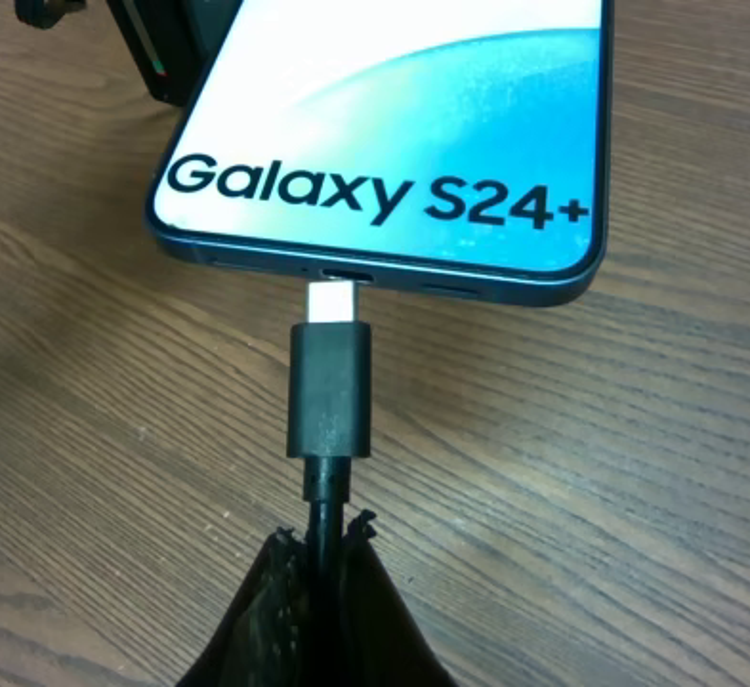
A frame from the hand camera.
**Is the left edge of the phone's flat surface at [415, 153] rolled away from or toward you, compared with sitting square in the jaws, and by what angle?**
Away from me by 7 degrees

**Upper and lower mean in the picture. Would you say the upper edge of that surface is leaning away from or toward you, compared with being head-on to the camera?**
Away from me

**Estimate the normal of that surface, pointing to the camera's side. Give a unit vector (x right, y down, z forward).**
x=-0.06, y=-0.41, z=-0.91

